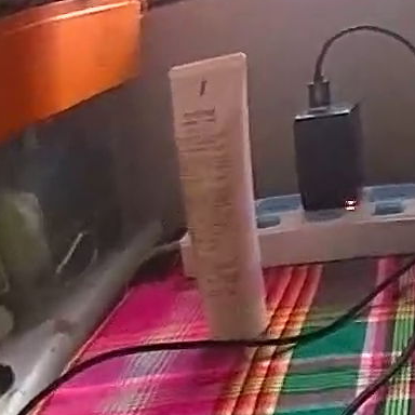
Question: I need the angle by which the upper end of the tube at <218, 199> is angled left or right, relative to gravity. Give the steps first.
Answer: Ends: upper <207, 58>; lower <241, 340>
Axis, lower to upper (right, down, forward): (-0.19, -0.97, -0.16)
Up: (-0.22, -0.94, -0.27)
Result: Right by 2°.

